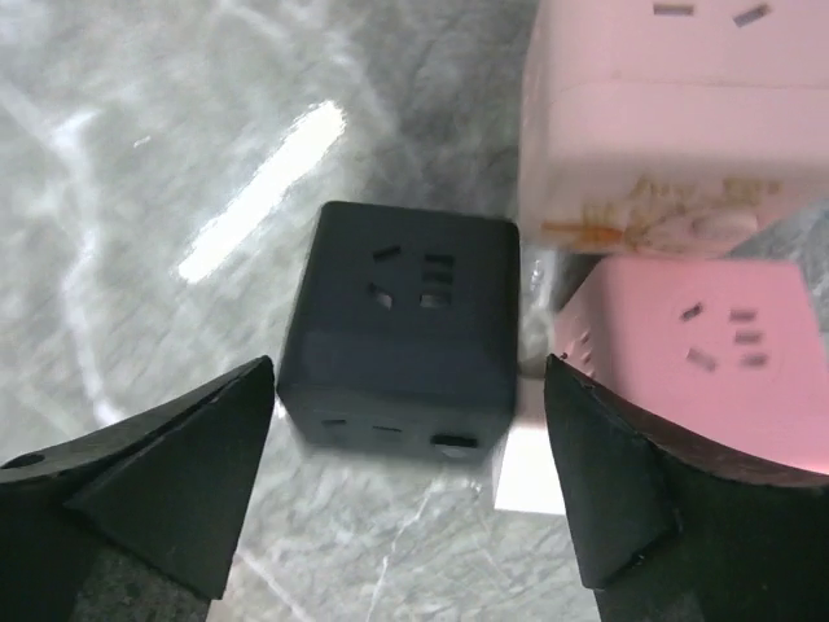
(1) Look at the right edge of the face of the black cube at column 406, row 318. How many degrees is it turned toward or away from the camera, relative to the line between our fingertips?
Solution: 0°.
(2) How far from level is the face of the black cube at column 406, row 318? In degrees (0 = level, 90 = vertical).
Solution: 58°.
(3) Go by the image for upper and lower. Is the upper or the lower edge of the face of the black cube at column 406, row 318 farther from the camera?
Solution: The upper edge.
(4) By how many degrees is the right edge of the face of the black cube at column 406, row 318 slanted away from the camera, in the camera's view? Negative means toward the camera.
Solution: -2
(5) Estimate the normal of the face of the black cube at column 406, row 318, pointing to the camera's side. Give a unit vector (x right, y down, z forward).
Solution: [-0.02, -0.43, -0.90]
